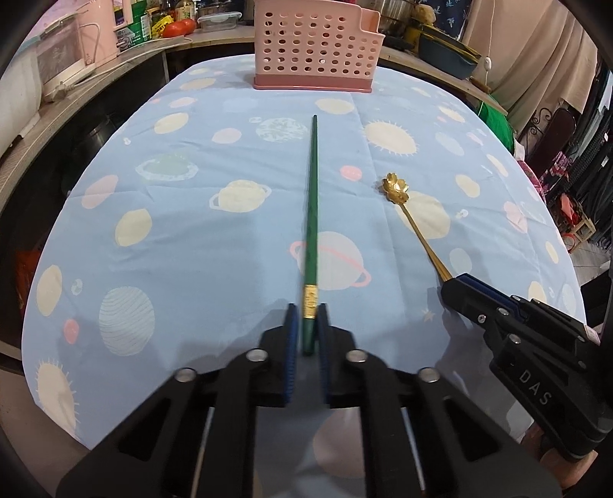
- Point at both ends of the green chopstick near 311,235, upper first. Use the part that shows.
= 314,115 and 308,356
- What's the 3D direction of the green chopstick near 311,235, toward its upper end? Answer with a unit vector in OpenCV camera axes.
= [0.03, -0.86, 0.52]
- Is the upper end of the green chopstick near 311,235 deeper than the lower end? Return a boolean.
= true
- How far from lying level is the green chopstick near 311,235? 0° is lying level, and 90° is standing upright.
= 1 degree
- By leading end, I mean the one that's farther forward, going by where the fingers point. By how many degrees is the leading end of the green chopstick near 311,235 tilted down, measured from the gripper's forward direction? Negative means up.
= -44
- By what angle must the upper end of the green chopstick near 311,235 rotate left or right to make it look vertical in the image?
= turn it left by 2 degrees
